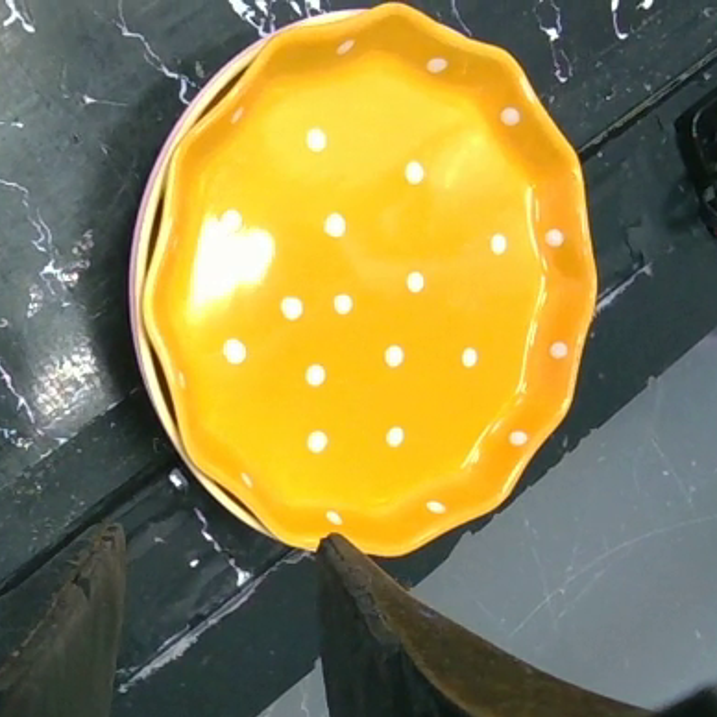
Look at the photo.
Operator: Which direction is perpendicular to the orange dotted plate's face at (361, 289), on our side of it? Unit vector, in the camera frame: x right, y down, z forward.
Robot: [0.55, 0.08, -0.83]
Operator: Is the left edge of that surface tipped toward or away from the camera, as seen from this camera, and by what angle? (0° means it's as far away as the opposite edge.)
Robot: 33 deg toward.
